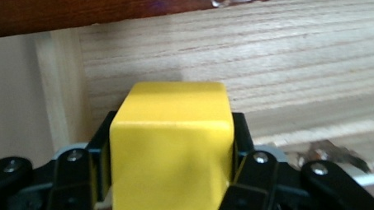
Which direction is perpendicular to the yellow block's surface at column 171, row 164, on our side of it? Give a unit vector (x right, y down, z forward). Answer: [0.00, 0.34, -0.94]
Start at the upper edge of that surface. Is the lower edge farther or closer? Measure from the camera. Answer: farther
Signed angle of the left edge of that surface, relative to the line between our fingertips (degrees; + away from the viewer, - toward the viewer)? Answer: -2
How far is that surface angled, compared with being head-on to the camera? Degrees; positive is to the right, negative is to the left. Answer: -2
